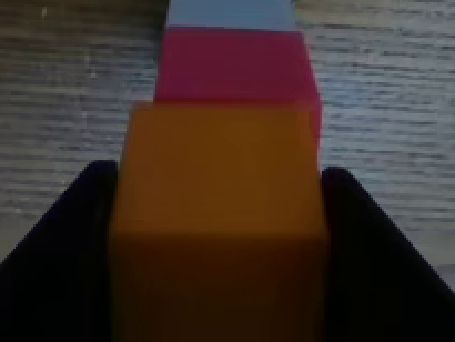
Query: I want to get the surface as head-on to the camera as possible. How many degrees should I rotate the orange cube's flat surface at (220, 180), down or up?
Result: turn it 40 degrees down
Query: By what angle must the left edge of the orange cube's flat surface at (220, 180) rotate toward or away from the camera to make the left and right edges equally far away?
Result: turn it 2 degrees toward the camera
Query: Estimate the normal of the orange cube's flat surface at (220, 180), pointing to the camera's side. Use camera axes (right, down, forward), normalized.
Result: [-0.02, -0.65, -0.76]
